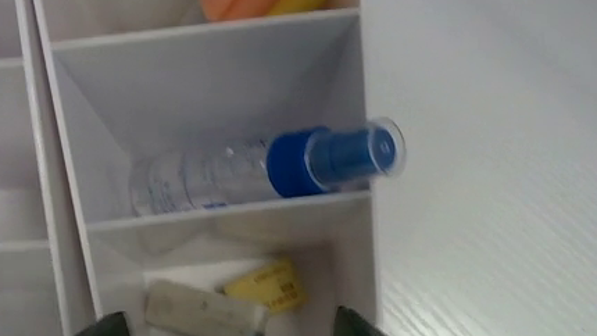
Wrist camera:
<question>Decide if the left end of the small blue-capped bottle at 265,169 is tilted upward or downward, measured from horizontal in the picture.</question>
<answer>Downward.</answer>
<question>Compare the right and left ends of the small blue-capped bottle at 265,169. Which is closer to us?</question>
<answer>The right end.</answer>
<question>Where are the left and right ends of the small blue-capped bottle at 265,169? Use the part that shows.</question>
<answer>130,190 and 404,148</answer>
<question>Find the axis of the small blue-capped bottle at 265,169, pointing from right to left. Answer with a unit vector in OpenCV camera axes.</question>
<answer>[-0.76, 0.11, 0.64]</answer>
